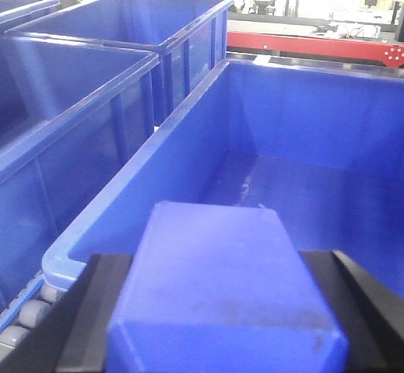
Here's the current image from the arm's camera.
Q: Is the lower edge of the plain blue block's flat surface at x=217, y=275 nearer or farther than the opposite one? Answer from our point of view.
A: Nearer
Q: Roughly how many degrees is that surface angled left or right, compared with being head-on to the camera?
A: Right by 6°
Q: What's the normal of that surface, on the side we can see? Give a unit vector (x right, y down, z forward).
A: (0.05, -0.93, -0.37)
